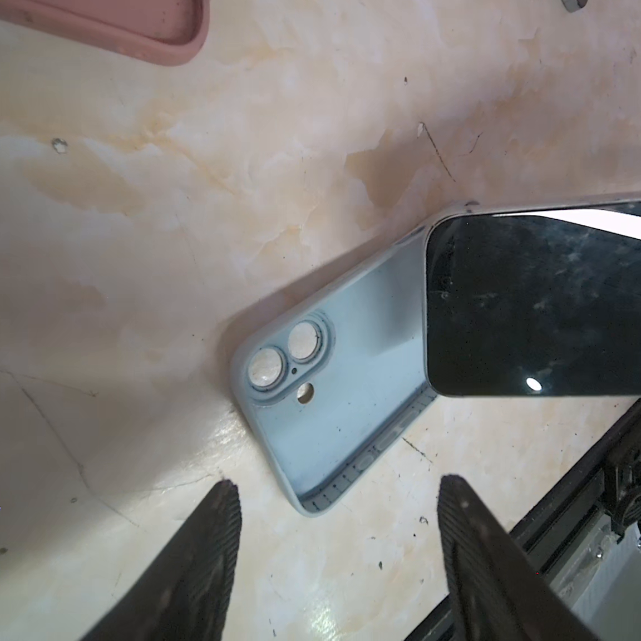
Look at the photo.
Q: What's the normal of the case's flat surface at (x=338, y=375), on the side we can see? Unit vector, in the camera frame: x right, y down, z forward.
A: [0.53, 0.12, -0.84]
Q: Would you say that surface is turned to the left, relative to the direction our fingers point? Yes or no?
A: no
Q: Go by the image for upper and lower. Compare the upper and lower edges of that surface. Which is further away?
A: the lower edge
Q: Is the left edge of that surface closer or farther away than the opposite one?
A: closer
